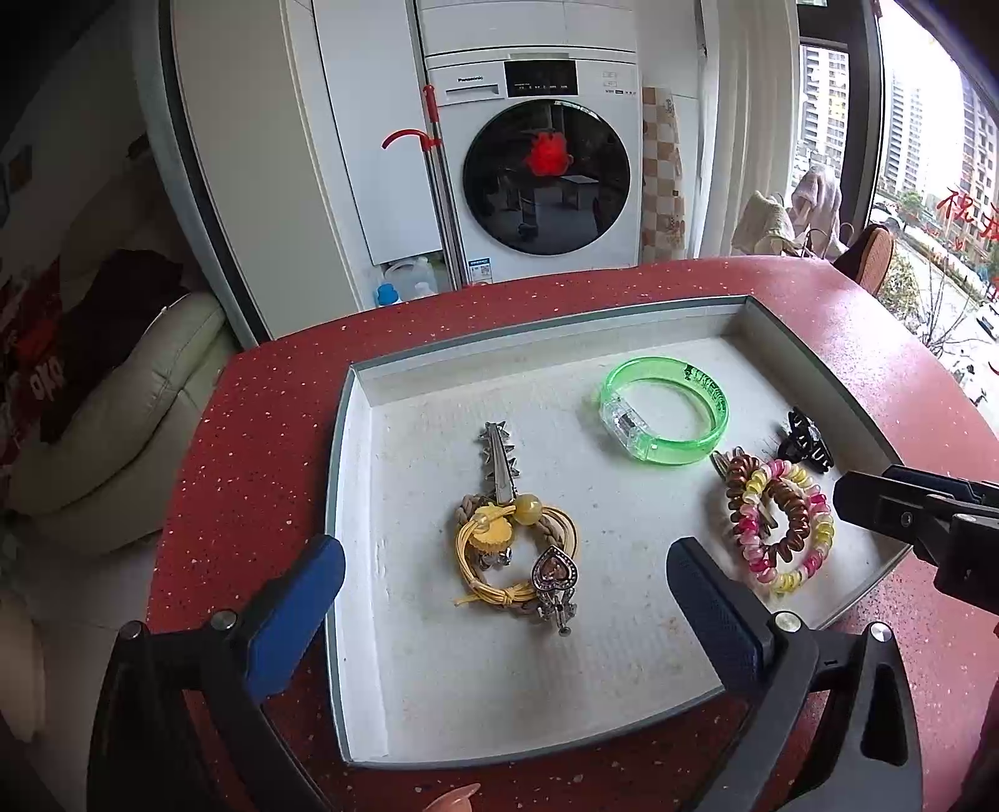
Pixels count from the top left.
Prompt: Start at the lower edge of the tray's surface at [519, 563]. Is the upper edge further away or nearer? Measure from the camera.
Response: further away

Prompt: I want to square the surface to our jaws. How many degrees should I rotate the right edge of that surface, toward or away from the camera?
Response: turn it 8° away from the camera

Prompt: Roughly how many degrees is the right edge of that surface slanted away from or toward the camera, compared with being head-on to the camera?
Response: 5° toward

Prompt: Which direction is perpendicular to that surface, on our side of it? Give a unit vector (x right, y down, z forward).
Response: (-0.12, -0.70, -0.71)

